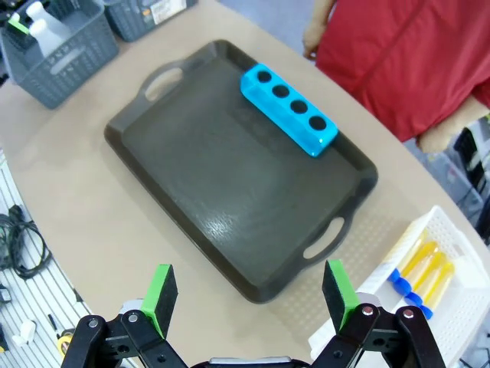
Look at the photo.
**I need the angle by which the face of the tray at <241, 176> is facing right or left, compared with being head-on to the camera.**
Left by 1°.

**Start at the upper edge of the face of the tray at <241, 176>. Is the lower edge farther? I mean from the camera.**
No.

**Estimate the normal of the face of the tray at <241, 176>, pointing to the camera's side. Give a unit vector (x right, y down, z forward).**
x=0.00, y=-0.27, z=-0.96

